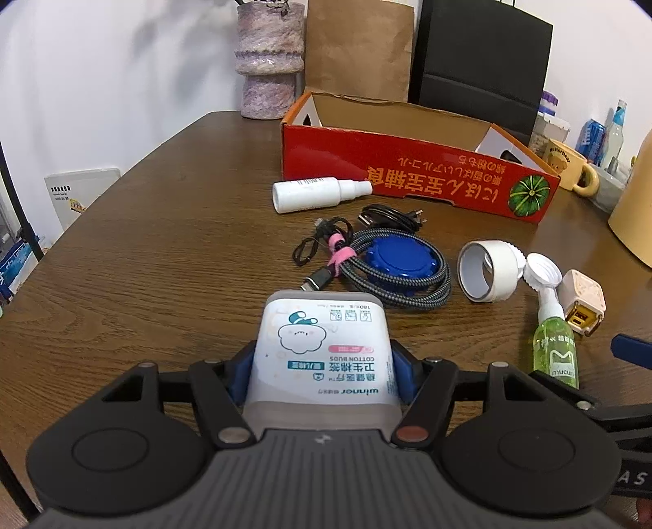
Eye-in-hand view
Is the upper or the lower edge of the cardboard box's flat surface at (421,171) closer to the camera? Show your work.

Normal (right, down, forward): (-0.06, 0.69, -0.72)
Result: Upper.

